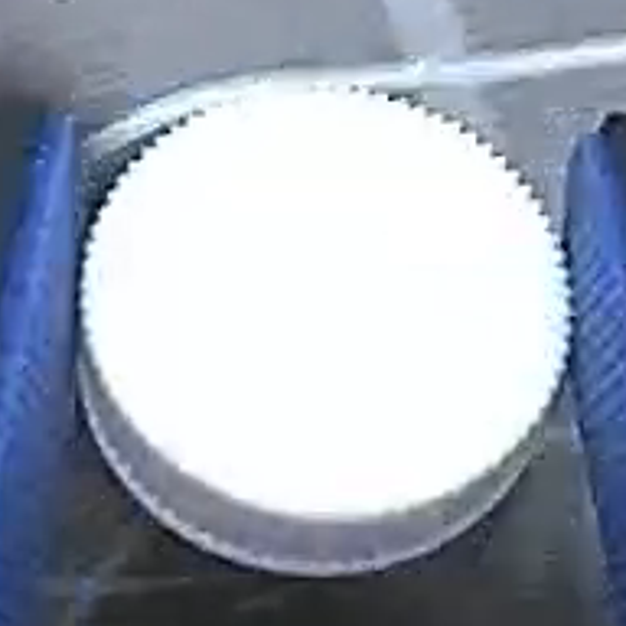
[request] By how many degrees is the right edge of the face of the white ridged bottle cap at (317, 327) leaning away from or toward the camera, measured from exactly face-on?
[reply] 0 degrees
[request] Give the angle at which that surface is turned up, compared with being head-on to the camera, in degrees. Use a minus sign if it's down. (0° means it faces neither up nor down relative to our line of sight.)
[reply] 10
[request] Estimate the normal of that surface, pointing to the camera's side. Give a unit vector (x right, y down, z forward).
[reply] [0.00, -0.18, -0.98]
